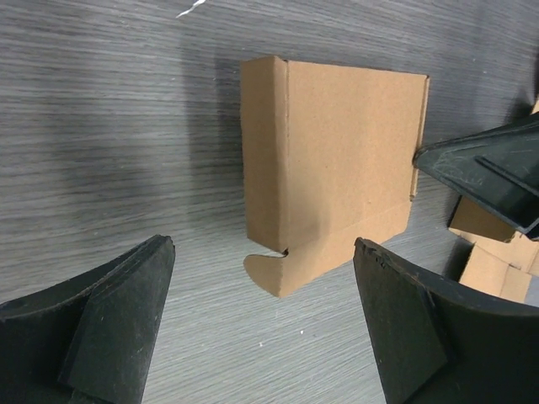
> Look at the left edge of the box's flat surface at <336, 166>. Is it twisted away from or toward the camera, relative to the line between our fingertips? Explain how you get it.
Normal (right, down, forward): (0.68, 0.22, -0.70)
Line between the fingertips: (1.00, 0.00, 0.01)
Result: Toward the camera
